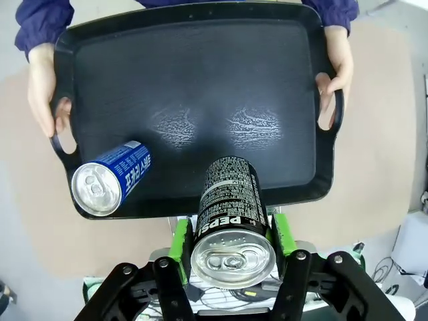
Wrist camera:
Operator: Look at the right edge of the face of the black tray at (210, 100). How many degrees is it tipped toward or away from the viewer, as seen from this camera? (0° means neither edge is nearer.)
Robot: away from the viewer by 1°
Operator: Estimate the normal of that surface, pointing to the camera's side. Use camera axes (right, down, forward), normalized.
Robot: (0.03, 0.21, -0.98)
